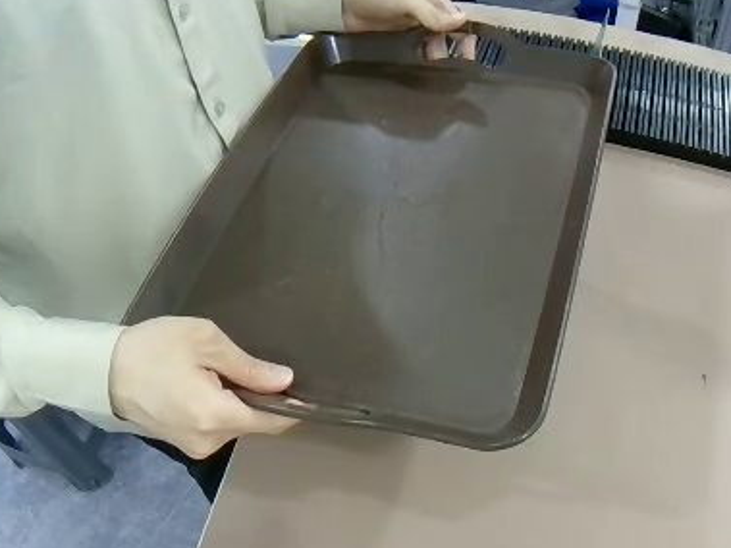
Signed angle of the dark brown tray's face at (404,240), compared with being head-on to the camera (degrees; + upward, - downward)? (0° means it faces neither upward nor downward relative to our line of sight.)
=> 41
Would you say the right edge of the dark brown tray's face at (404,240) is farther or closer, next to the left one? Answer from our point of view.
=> Closer
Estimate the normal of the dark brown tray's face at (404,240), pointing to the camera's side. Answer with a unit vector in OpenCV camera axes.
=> x=-0.19, y=-0.61, z=-0.77
